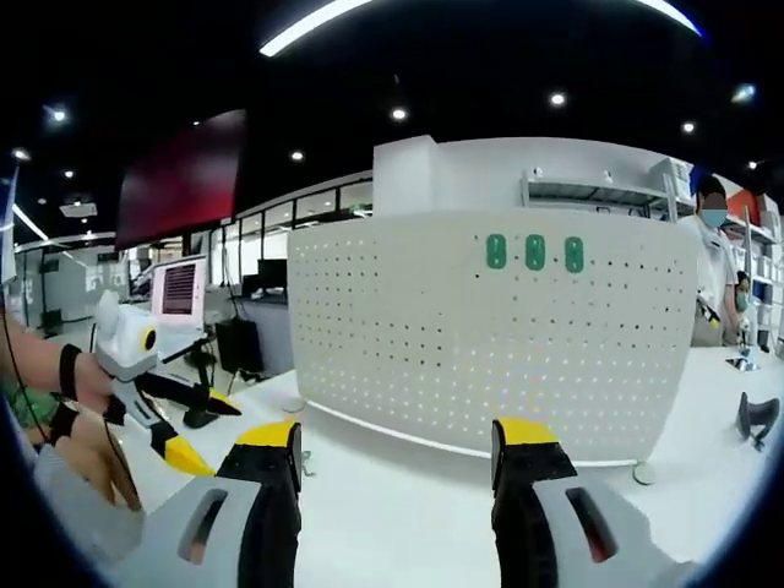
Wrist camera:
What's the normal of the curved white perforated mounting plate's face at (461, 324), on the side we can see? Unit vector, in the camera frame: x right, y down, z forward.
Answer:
x=-0.48, y=0.10, z=-0.87
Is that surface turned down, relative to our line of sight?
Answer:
Yes
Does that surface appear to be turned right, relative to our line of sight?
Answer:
No
